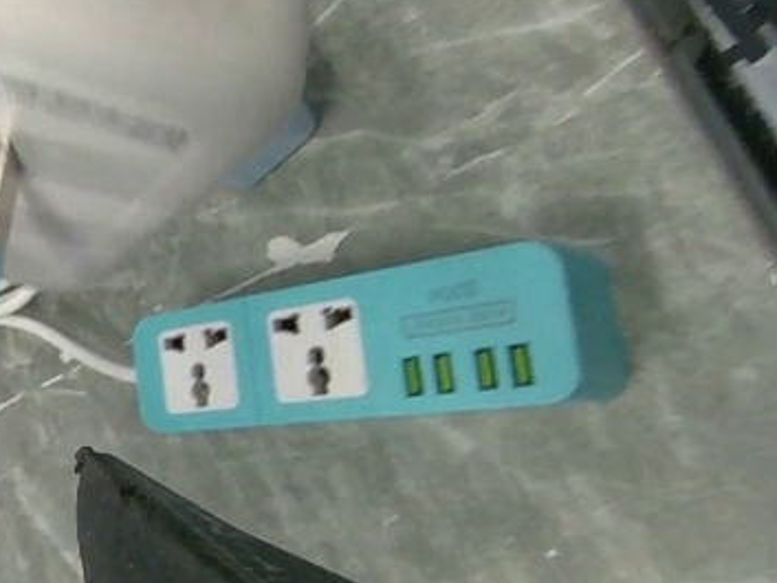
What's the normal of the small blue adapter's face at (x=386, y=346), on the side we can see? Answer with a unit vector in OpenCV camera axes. x=-0.46, y=-0.01, z=-0.89
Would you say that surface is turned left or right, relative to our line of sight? Left
